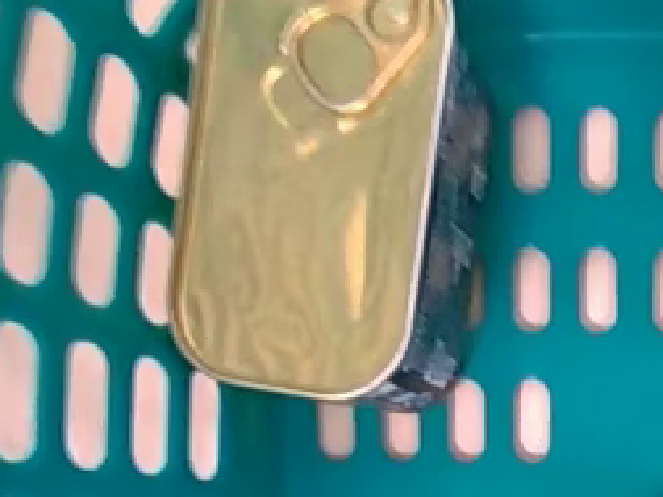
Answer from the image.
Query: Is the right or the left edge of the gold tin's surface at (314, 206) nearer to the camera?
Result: The right edge.
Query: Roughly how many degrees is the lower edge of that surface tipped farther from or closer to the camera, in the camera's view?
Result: 19 deg closer to the camera.
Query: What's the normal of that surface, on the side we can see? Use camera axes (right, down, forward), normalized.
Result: x=-0.36, y=-0.27, z=-0.89
